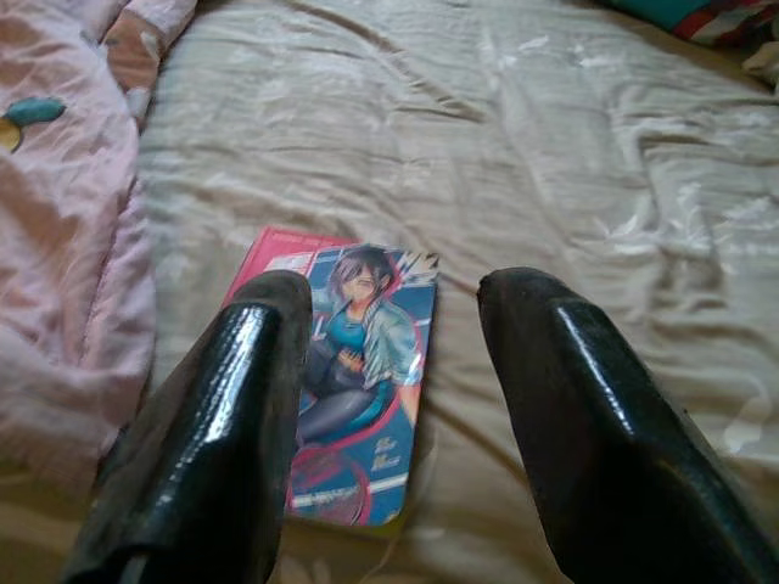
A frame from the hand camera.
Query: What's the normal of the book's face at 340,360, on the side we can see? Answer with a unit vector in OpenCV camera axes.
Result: [0.09, -0.67, -0.73]
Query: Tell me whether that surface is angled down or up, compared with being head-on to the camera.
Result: up
